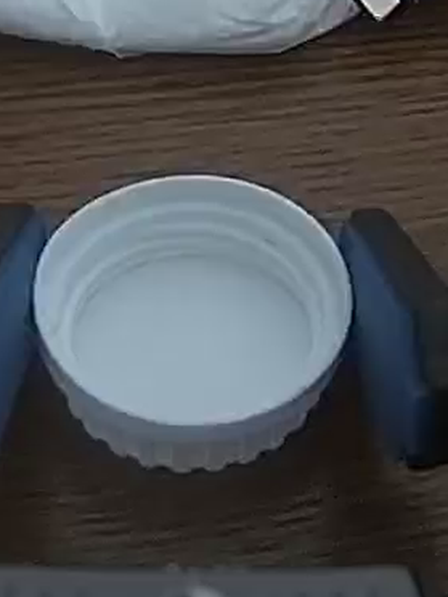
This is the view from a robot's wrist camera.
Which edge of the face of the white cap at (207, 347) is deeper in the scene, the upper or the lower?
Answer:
Upper.
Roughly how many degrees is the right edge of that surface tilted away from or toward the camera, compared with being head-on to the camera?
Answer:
2° toward.
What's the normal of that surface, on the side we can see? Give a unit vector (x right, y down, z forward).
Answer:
(-0.01, -0.53, -0.85)
